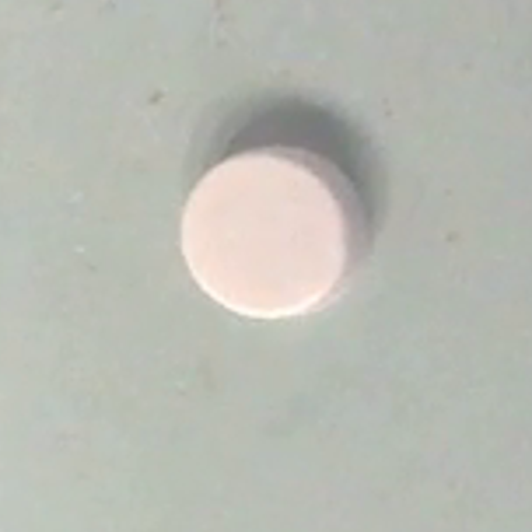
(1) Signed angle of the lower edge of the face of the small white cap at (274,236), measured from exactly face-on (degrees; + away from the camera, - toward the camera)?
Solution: 5
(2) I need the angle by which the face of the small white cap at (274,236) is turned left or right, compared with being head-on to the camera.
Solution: 19° left
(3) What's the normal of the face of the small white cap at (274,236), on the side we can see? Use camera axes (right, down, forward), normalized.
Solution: (-0.34, 0.09, -0.94)
